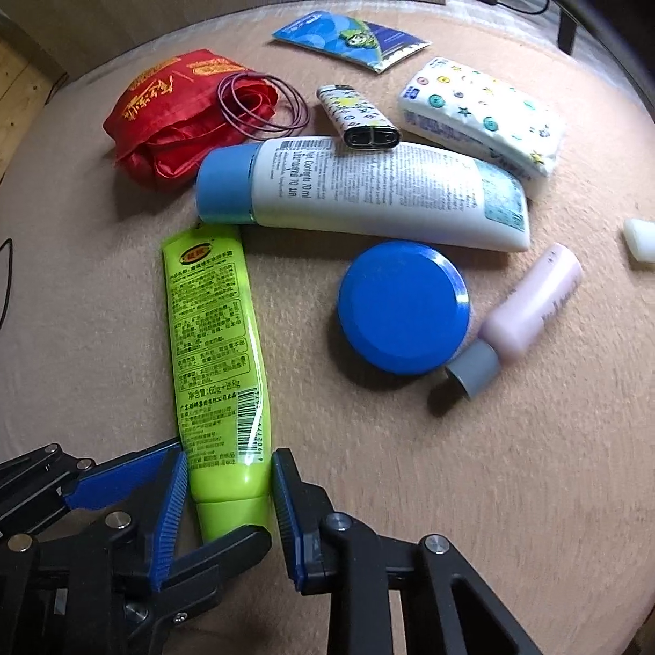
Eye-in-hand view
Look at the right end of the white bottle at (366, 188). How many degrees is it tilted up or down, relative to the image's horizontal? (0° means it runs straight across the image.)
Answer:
8° down
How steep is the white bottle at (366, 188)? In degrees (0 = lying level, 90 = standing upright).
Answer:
3°
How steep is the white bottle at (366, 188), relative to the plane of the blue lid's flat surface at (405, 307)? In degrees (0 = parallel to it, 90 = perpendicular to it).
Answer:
4°
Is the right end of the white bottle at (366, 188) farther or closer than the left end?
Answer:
closer
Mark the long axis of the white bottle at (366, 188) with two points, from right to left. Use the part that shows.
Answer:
(531, 229) and (195, 183)
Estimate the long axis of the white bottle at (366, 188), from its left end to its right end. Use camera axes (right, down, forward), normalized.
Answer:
(0.96, 0.20, -0.19)
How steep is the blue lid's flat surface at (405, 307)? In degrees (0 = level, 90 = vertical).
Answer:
2°
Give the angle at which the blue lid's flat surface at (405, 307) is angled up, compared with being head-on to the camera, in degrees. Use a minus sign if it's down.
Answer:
15
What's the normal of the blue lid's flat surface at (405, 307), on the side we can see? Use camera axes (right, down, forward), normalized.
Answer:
(-0.22, -0.21, -0.95)
